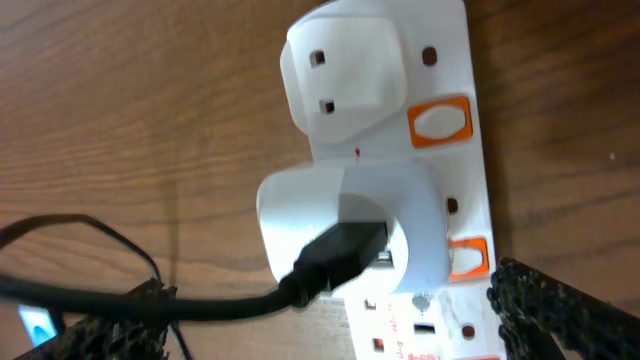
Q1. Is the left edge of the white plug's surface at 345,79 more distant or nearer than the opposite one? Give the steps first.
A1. Normal (right, down, forward): (-0.39, 0.28, -0.87)
Result: more distant

